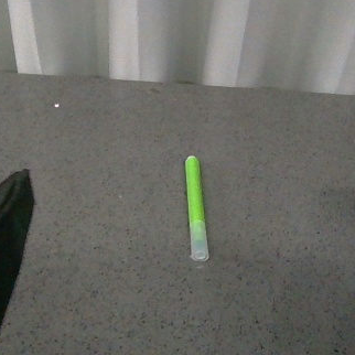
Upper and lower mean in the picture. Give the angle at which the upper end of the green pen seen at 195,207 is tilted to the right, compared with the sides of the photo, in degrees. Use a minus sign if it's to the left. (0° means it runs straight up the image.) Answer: -4
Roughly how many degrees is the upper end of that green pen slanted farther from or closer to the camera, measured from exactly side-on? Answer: farther by 43°
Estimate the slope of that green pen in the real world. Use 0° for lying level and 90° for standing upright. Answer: 2°
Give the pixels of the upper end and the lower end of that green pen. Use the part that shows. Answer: 191,155 and 200,261
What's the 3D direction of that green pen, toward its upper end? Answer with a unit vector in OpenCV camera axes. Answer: x=-0.02, y=-0.69, z=0.72
